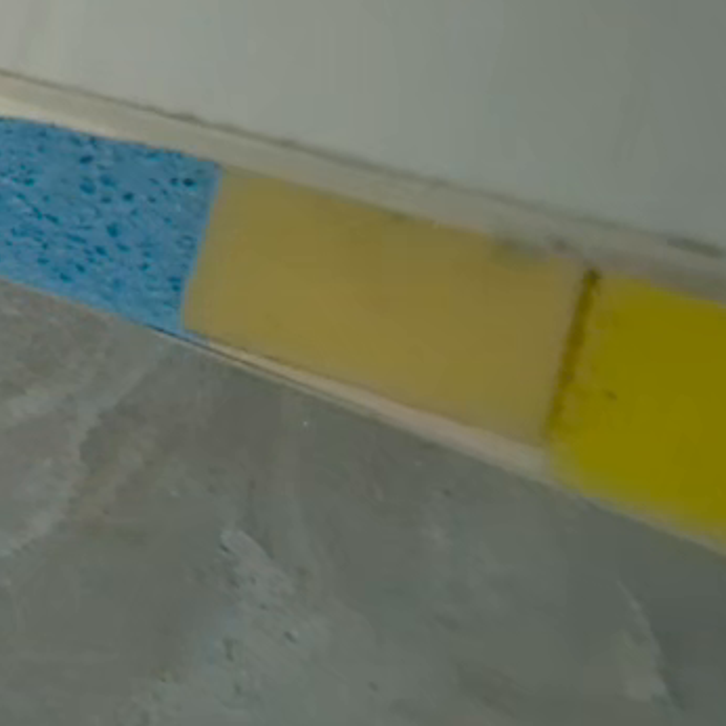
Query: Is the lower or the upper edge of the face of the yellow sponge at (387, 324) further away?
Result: upper
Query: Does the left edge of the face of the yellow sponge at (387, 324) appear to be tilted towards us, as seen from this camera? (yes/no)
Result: no
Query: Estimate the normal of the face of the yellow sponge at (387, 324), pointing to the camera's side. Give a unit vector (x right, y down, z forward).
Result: [-0.25, -0.17, -0.95]
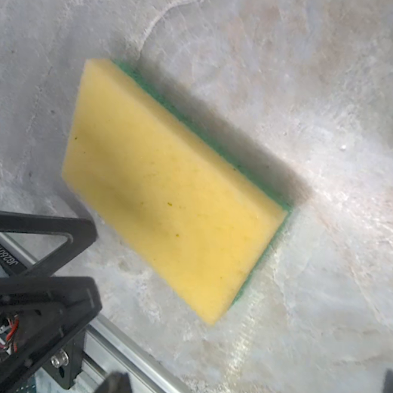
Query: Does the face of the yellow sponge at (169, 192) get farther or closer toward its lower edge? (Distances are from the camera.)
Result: farther
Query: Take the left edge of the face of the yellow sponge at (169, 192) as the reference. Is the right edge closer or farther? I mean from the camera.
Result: closer
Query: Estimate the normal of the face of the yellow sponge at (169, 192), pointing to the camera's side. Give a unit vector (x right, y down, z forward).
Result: [-0.60, 0.31, -0.74]
